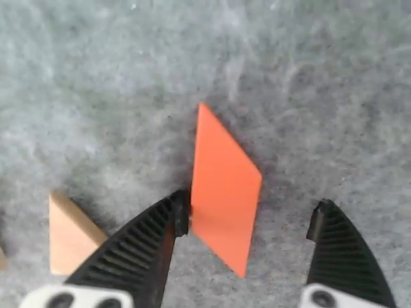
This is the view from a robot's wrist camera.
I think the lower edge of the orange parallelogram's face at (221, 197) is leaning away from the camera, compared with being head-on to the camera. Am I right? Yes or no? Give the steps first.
Normal (right, down, forward): (0.00, 0.33, -0.94)
Result: Yes
